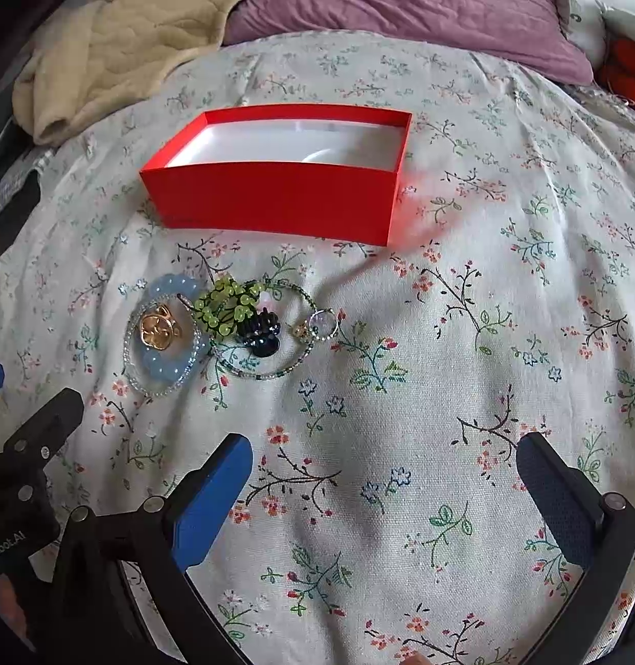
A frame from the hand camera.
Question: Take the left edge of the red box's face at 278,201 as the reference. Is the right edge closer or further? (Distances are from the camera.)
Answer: Closer.

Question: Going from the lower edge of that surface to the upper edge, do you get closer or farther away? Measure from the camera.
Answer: Closer.

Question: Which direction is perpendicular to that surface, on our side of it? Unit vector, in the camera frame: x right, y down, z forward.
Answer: [-0.24, 0.85, -0.47]

